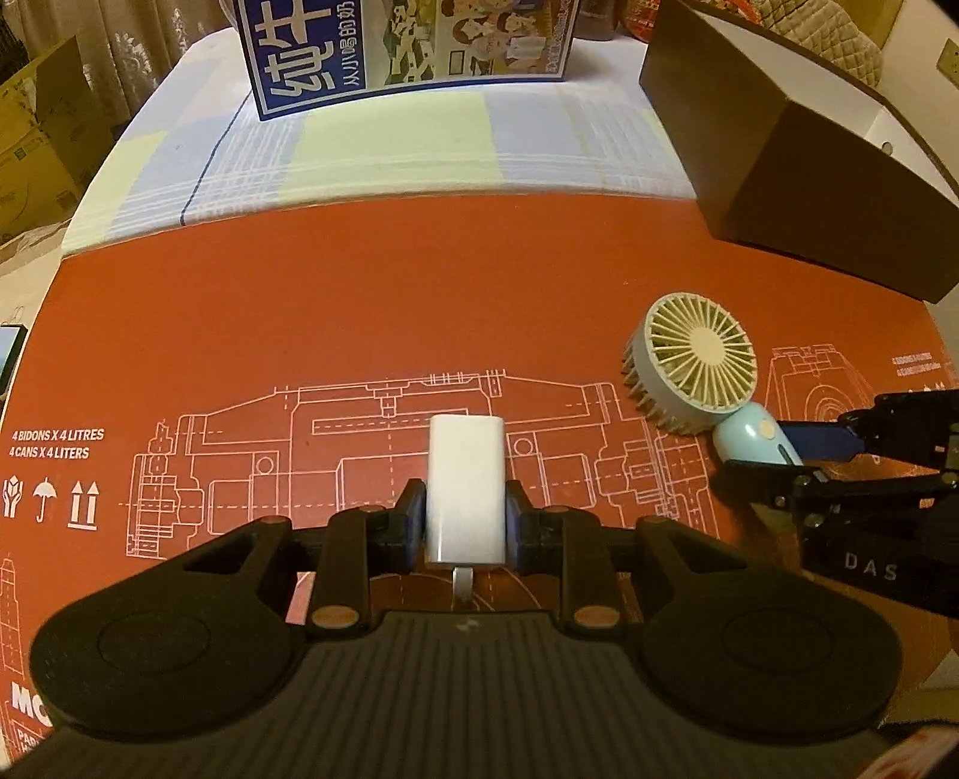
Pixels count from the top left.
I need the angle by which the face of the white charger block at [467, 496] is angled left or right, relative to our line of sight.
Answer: 1 degree right.
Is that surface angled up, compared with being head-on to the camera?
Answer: Yes.
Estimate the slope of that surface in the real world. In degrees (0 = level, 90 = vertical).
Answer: 8 degrees.
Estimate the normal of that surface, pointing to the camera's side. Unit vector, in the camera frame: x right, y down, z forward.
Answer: [0.04, -0.53, -0.84]
